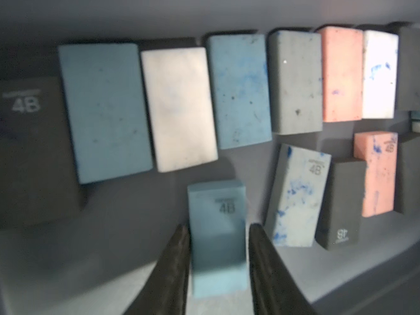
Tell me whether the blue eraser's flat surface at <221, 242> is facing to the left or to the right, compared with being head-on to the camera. to the right
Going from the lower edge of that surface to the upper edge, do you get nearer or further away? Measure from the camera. nearer
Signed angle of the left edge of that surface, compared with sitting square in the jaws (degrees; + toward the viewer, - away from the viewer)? 7
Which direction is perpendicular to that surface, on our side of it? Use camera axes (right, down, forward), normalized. [0.09, 0.26, -0.96]
